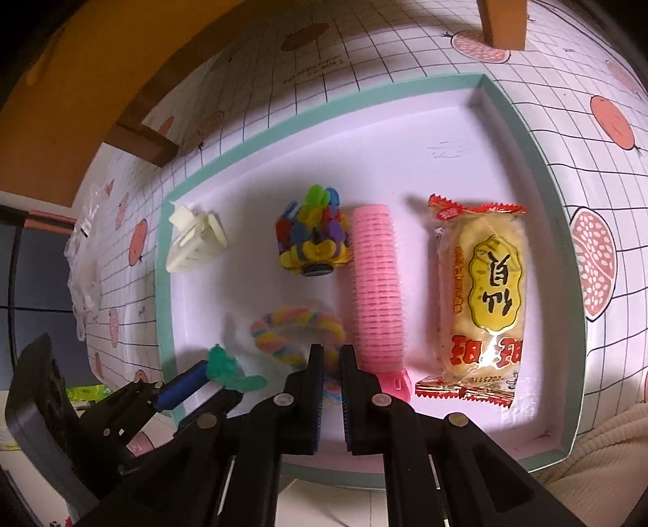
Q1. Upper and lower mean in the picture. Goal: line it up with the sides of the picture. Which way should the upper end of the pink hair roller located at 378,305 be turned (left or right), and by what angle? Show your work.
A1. Ends: upper 365,205; lower 386,404
Result: turn it 6 degrees right

